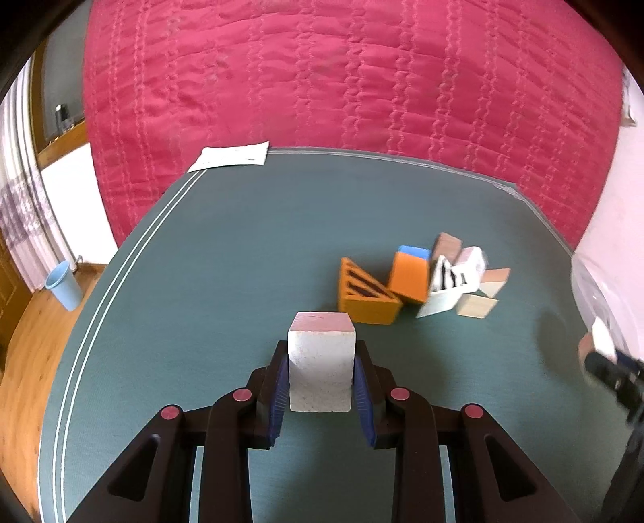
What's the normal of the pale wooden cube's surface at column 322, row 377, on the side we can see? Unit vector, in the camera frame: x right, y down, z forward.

[-0.04, 0.05, -1.00]

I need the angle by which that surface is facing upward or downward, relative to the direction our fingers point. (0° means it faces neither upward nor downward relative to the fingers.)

up by 7°

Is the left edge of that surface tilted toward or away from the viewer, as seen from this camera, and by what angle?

away by 2°

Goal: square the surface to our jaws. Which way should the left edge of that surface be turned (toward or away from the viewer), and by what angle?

turn it toward the viewer by 2°

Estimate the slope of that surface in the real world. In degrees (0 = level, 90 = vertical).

50°

